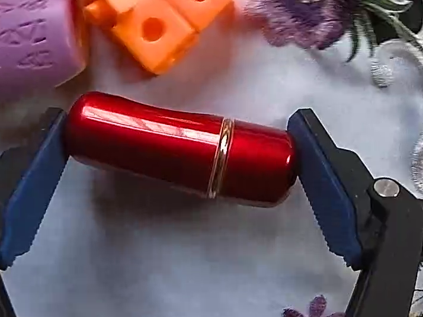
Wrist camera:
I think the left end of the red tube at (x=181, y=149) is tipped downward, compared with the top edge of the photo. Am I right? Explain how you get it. Ends: left (x=68, y=115); right (x=296, y=174)
Result: No
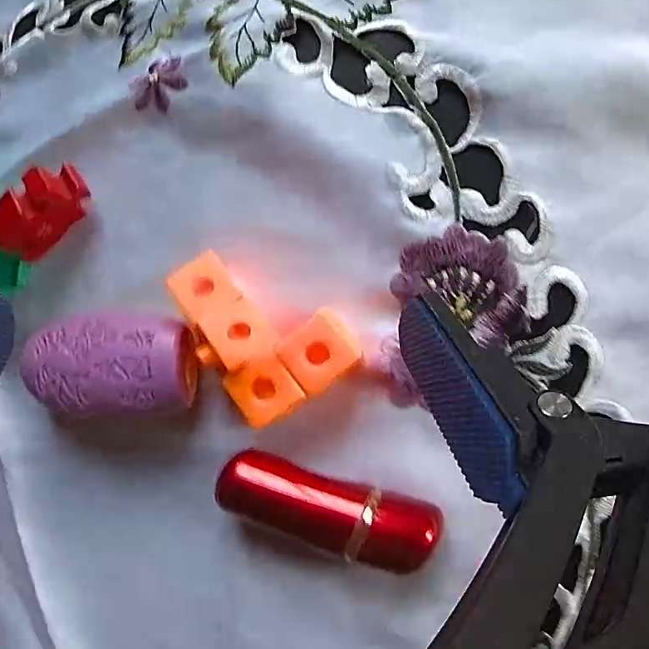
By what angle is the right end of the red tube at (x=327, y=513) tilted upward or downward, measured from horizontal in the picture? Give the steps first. Ends: right (x=436, y=547); left (x=222, y=469)
Result: Down by 20 degrees
